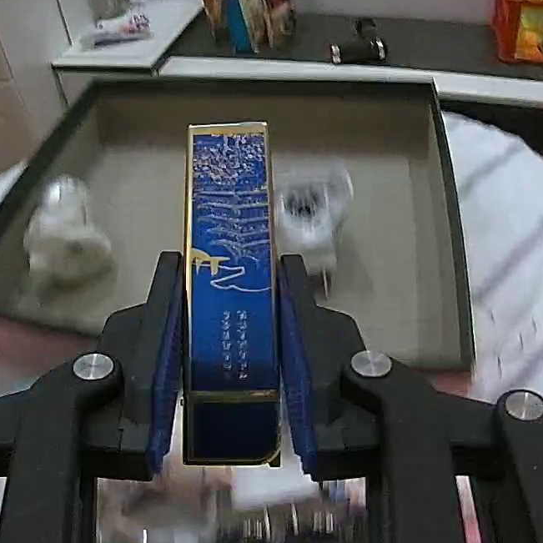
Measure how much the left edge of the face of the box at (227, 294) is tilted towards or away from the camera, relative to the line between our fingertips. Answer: towards by 2 degrees
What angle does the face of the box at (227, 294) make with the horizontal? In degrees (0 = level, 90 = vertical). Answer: 19 degrees
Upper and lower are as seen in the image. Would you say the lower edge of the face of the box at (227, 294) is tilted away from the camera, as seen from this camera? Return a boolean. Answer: false
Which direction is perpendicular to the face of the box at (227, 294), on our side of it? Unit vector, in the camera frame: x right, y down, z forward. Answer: [0.12, -0.38, -0.92]
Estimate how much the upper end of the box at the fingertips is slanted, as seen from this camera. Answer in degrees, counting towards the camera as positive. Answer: -21
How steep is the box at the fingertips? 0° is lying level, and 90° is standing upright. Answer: 18 degrees
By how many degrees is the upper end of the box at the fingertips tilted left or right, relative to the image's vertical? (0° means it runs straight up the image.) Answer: 0 degrees
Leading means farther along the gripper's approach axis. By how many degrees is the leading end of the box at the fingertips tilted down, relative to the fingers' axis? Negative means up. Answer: -40
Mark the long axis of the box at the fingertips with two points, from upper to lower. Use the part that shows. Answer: (230, 123) and (231, 464)
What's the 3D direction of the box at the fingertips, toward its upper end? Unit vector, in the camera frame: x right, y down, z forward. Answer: [-0.04, -0.93, 0.35]
